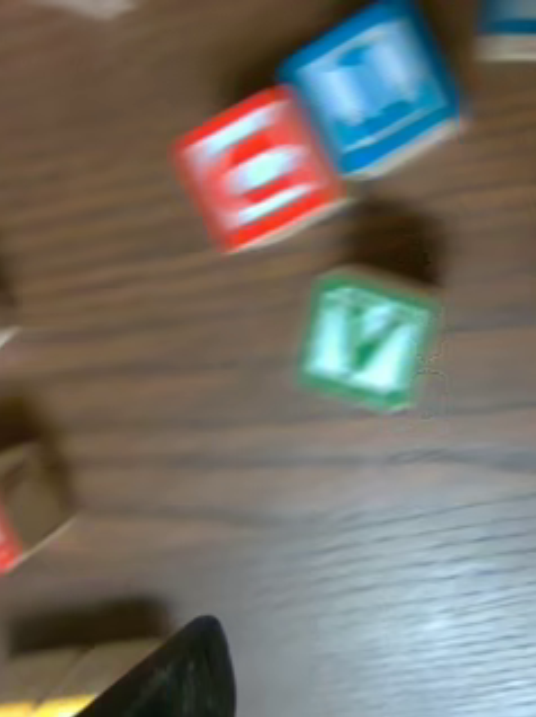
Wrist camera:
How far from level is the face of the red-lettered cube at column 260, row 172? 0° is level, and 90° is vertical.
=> 2 degrees
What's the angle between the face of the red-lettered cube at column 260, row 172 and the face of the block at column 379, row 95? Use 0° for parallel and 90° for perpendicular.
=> 1 degree
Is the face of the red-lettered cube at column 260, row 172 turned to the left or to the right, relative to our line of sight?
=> Left
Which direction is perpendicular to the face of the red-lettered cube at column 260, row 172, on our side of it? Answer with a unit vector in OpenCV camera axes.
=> (-0.29, 0.22, -0.93)
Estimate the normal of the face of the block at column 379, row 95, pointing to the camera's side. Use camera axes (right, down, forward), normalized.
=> (-0.29, 0.20, -0.94)
